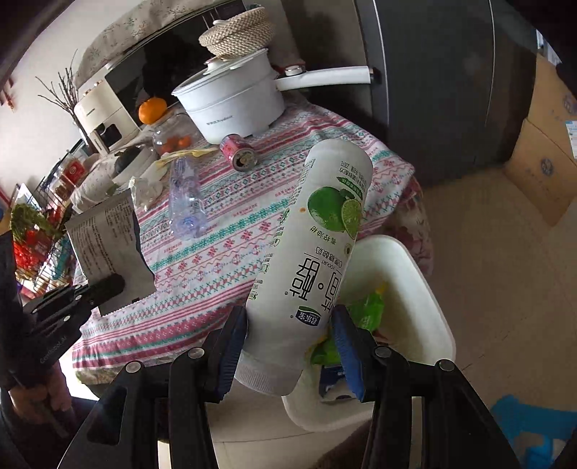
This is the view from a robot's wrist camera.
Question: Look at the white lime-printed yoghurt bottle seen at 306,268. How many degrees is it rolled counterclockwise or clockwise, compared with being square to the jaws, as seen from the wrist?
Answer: 21 deg clockwise

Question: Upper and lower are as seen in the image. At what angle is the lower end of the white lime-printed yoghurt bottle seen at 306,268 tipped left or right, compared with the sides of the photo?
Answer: 18 deg left

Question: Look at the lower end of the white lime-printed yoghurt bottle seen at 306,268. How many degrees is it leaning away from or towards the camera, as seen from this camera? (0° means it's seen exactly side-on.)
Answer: 19 deg towards

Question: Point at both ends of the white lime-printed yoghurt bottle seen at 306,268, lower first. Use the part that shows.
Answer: 262,394 and 345,140

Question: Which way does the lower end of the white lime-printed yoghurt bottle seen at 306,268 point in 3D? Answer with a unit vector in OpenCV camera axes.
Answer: x=-0.32, y=0.89, z=-0.34

